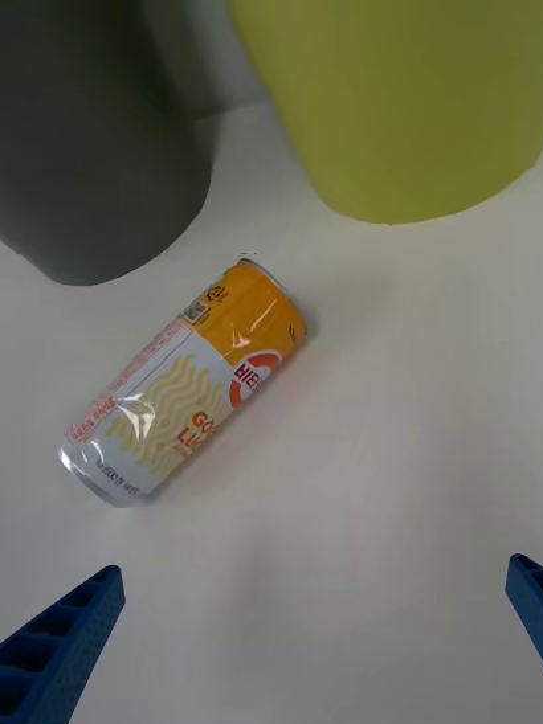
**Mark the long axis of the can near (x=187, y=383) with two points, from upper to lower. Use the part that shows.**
(x=282, y=286) and (x=87, y=485)

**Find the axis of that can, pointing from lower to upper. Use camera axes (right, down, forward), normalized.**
x=0.68, y=-0.71, z=0.17

